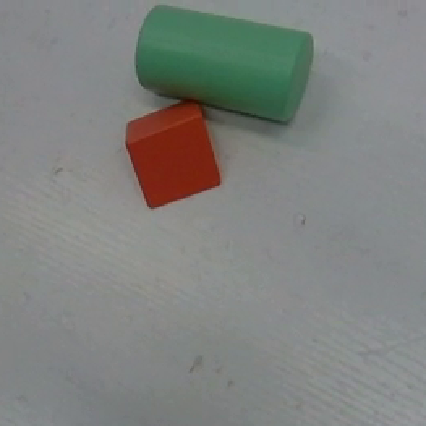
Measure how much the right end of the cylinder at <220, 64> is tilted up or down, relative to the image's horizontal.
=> down by 13 deg
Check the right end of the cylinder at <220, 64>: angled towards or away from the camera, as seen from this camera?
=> towards the camera
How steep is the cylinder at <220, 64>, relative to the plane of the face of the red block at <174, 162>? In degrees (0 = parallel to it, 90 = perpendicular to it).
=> 30 deg
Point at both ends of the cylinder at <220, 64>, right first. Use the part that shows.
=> <305, 84> and <137, 45>
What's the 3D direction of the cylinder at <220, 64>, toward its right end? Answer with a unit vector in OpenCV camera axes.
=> (0.92, 0.29, -0.24)
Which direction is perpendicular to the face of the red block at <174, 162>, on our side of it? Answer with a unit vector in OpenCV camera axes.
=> (0.19, 0.38, -0.91)
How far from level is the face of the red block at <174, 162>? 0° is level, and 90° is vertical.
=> 47 deg
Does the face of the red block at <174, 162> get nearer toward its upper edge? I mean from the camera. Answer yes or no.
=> yes
